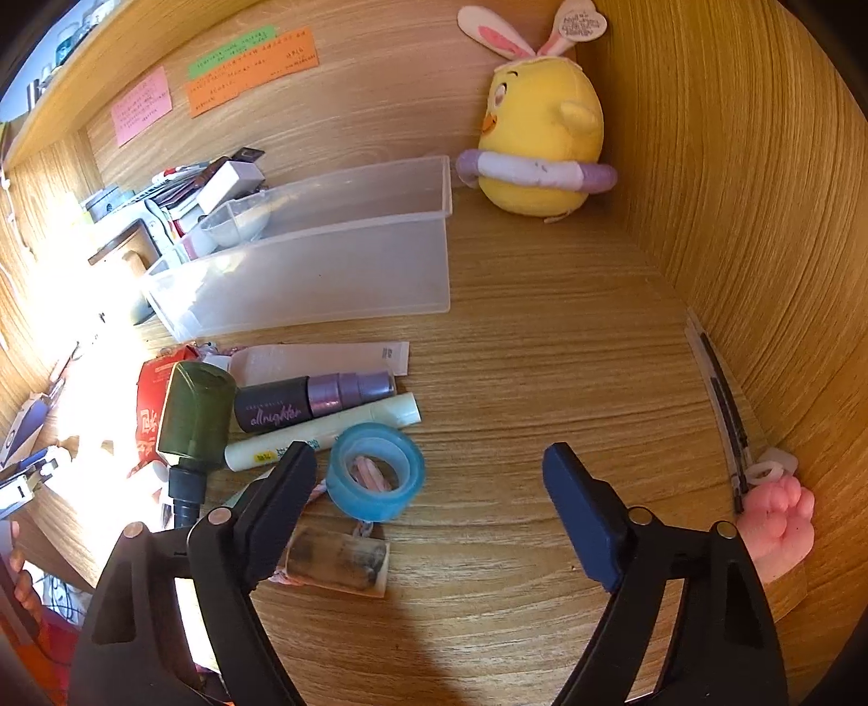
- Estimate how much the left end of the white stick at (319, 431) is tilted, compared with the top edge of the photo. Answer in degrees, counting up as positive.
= -18
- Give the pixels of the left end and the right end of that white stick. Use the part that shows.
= (224, 460) and (415, 399)
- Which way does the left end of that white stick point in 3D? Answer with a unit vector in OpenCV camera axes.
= [-0.94, 0.31, -0.15]
